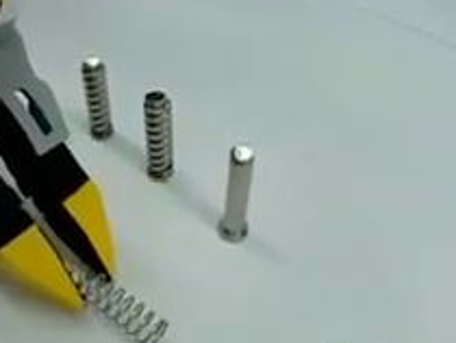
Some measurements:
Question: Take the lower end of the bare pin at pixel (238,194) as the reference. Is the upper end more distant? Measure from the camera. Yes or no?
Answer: No.

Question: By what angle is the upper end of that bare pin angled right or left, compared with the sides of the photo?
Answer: 8 degrees right.

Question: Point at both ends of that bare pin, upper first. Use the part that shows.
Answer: (244,146) and (231,242)

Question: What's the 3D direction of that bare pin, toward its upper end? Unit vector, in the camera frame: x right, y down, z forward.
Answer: (0.07, -0.71, -0.70)

